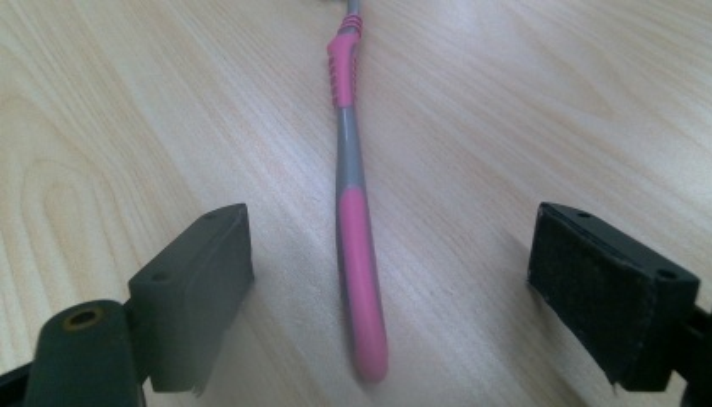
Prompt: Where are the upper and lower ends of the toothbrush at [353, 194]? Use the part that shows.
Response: [335, 2] and [370, 382]

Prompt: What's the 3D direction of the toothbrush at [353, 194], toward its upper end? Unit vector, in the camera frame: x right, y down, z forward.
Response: [-0.08, -0.86, 0.50]

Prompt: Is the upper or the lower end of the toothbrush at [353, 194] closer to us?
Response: The lower end.

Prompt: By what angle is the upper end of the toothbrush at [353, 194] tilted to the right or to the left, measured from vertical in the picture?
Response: 5° to the left.

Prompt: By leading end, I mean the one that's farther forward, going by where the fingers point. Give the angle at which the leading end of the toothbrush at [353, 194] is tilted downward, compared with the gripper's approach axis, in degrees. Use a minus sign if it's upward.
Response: -42

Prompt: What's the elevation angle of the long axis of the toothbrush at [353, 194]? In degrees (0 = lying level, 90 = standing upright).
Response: 1°.

